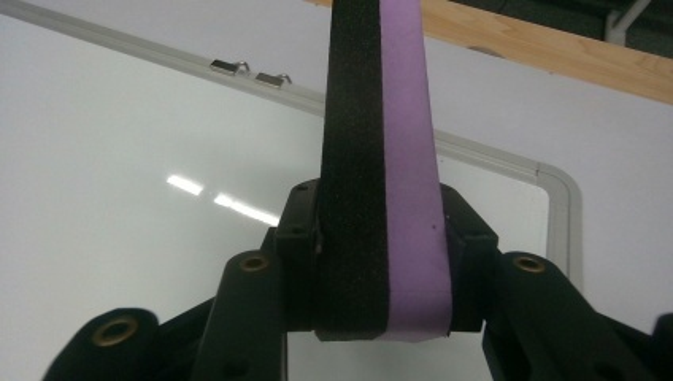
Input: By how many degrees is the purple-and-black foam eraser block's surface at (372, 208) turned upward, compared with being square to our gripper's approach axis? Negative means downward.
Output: 40
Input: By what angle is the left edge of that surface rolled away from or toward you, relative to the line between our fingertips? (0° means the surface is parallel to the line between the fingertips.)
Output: 2° toward
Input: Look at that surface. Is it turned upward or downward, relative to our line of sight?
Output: up
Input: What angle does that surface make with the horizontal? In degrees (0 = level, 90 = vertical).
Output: 9°
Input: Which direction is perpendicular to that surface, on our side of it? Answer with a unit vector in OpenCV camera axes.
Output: x=0.05, y=-0.38, z=-0.92
